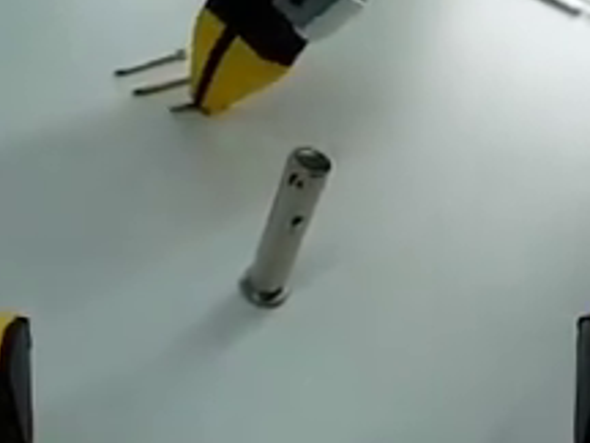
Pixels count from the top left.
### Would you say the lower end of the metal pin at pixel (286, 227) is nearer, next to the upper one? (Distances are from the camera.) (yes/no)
no

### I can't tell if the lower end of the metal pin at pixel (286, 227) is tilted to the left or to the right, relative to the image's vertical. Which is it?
to the left

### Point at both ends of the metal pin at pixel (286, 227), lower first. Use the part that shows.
(257, 304) and (314, 149)

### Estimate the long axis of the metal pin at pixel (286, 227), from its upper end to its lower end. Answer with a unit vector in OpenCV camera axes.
x=-0.27, y=0.72, z=0.64

